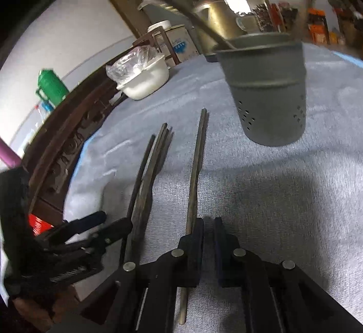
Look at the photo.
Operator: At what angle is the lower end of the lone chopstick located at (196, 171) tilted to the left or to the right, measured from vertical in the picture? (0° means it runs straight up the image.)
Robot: Left by 8°
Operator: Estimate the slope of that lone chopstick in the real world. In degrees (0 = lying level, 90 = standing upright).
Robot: 1°
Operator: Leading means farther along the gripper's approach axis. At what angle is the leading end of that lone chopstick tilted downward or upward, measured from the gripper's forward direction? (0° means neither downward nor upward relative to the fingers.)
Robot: Up by 44°
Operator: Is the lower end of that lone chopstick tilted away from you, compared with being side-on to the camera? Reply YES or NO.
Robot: NO
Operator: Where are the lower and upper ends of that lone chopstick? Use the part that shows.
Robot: (188, 235) and (205, 108)
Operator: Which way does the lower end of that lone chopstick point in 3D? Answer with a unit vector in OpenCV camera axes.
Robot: [-0.16, 0.80, -0.58]
